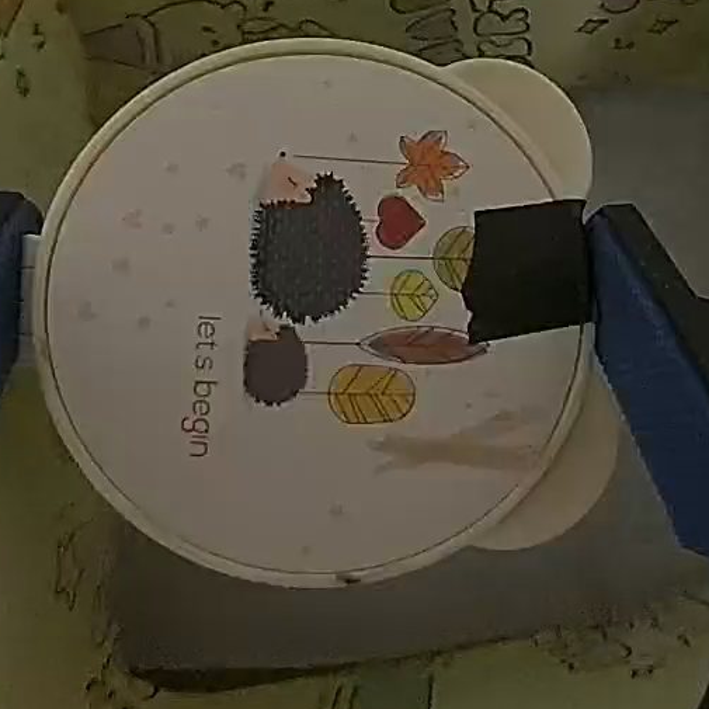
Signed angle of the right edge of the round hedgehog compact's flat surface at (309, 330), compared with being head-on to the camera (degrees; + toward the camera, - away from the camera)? -5
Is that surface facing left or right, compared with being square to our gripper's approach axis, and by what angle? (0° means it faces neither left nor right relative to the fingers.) 5° right.
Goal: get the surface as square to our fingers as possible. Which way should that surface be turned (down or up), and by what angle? Turn it 44° down.
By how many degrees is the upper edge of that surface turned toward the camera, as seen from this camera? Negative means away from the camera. -5
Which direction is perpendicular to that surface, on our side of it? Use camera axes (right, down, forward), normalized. [0.14, -0.06, -0.99]
